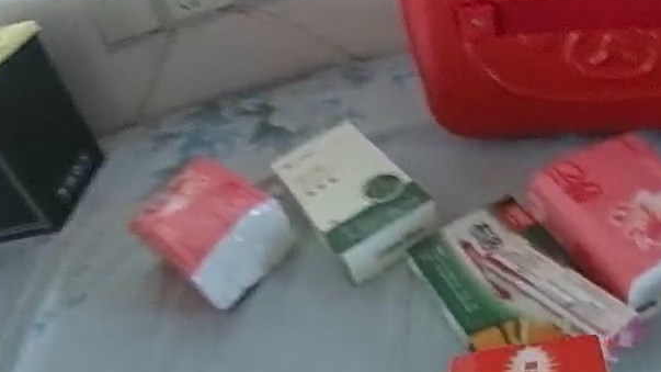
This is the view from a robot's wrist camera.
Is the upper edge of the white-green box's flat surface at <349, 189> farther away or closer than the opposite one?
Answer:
Farther away.
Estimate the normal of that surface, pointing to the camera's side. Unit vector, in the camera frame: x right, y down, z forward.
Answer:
(-0.31, -0.73, -0.61)
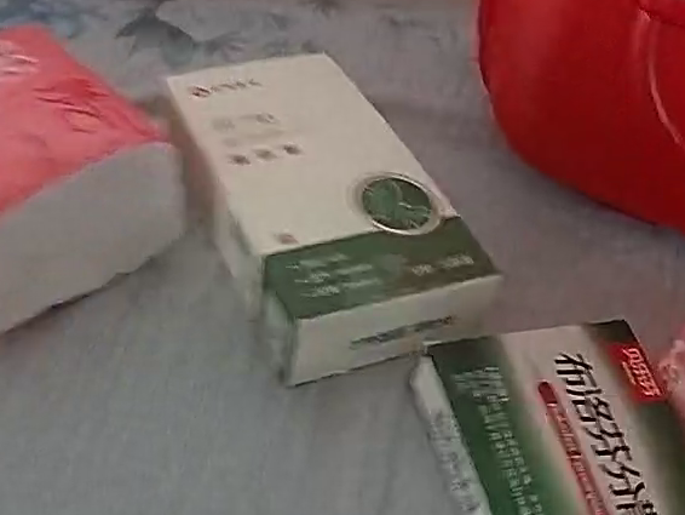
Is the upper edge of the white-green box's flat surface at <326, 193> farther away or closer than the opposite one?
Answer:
Farther away.
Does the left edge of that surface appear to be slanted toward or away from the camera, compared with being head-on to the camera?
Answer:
Toward the camera.
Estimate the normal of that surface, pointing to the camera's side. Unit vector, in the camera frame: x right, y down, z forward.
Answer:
(0.14, -0.67, -0.73)
